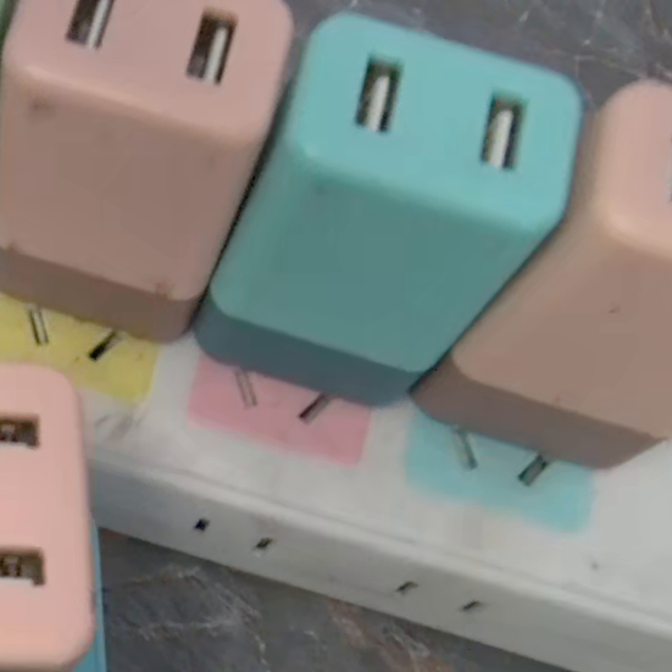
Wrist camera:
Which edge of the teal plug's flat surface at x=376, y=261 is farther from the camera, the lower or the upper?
lower
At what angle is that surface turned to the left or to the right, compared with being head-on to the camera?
6 degrees left
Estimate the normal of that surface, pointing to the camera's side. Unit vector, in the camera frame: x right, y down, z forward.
x=-0.10, y=0.76, z=-0.65
